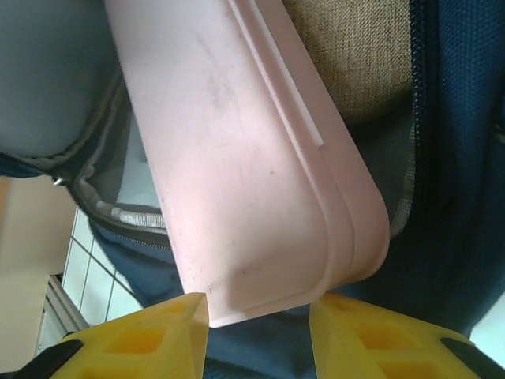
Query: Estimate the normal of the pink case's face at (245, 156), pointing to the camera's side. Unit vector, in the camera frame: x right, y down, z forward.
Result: (-0.75, 0.09, -0.66)
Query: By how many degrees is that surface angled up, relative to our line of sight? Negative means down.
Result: -2
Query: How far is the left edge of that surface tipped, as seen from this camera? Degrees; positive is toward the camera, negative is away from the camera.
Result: -50
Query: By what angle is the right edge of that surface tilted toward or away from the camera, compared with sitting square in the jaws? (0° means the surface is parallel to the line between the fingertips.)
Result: toward the camera by 48°
